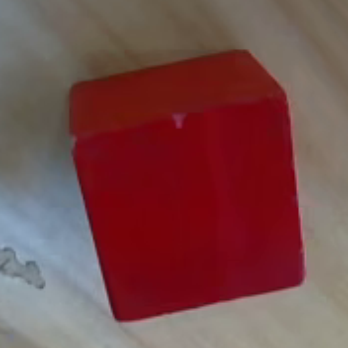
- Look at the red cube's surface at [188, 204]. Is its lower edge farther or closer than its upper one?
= Farther.
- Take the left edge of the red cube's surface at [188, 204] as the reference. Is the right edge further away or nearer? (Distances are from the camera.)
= Further away.
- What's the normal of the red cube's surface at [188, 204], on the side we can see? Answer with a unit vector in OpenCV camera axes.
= x=0.13, y=0.32, z=-0.94
